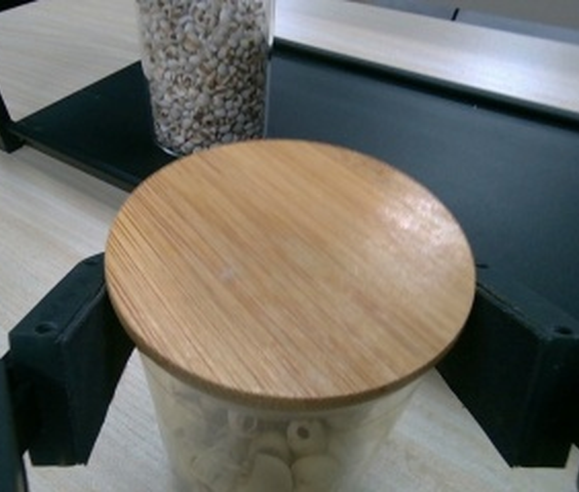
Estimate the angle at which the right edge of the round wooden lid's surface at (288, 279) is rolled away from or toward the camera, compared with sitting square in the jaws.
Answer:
away by 2 degrees
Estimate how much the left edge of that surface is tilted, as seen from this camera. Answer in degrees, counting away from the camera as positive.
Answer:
-10
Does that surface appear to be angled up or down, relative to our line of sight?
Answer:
up
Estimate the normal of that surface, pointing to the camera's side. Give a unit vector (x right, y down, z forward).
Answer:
[0.13, -0.69, -0.72]
